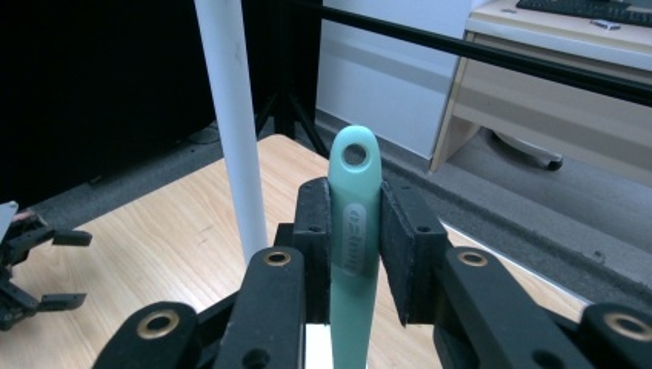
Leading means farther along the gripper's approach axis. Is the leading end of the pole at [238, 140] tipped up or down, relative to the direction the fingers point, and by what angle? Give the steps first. Ends: lower [258, 264]; upper [217, 0]
Axis, upper to lower (right, down, forward): [-0.01, 0.83, 0.56]
Fingers: [-0.01, -0.31, 0.95]
Result: Down by 74°.
